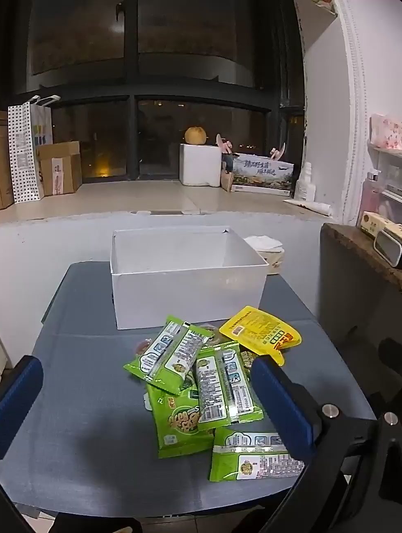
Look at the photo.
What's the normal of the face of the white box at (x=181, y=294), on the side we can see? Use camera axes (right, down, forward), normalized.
[0.29, 0.49, -0.82]
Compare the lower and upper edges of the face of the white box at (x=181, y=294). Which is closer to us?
Upper
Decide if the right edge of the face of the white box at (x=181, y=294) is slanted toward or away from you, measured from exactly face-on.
Away
